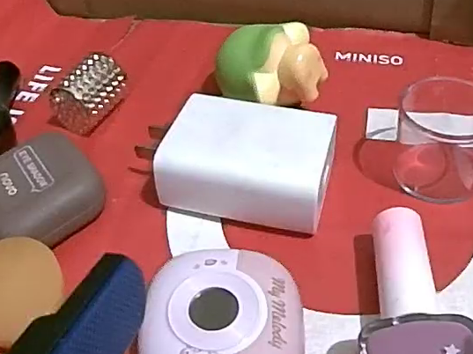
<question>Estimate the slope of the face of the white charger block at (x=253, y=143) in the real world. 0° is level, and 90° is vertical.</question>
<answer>3 deg</answer>
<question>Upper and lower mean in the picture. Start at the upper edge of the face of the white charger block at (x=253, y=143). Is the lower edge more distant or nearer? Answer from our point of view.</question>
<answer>nearer</answer>
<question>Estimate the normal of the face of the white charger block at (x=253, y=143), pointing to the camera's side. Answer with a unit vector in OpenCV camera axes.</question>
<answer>(-0.05, -0.70, -0.71)</answer>
